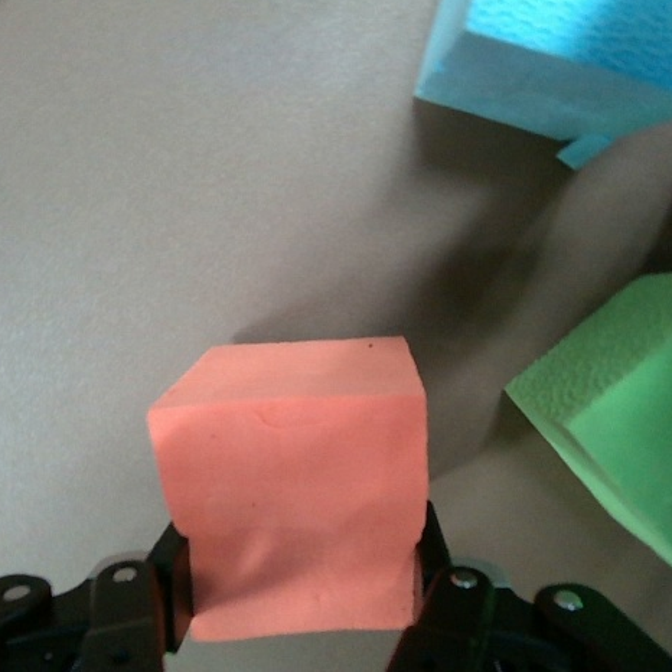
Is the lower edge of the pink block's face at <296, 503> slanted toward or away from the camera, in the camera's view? Away.
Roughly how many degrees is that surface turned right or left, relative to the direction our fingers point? 0°.
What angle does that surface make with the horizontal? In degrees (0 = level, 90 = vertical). 4°.
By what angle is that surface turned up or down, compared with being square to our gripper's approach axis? 8° down.
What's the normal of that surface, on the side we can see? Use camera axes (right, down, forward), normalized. (-0.01, 0.24, -0.97)
